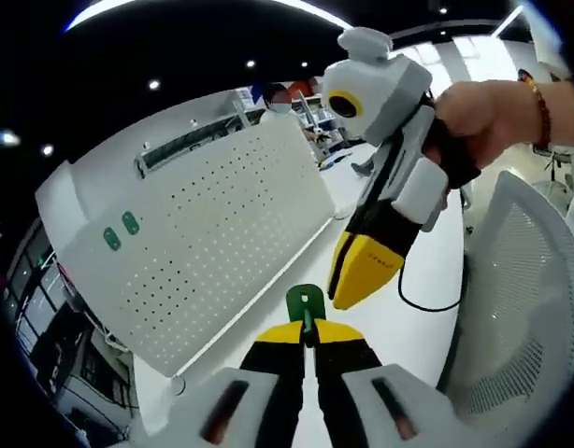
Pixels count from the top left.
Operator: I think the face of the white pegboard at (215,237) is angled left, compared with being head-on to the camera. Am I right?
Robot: nope
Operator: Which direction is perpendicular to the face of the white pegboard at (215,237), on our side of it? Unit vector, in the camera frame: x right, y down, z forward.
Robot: x=0.64, y=-0.02, z=-0.77
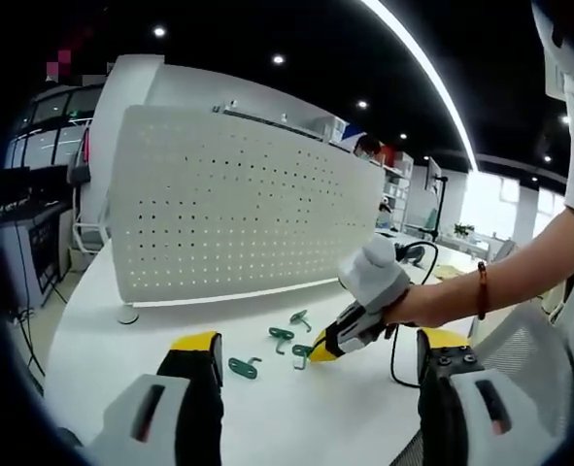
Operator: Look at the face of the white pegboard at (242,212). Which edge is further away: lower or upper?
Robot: lower
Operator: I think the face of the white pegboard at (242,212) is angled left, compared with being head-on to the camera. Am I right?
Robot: nope
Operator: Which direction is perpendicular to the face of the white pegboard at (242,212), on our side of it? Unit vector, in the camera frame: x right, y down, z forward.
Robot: x=0.52, y=0.26, z=-0.82
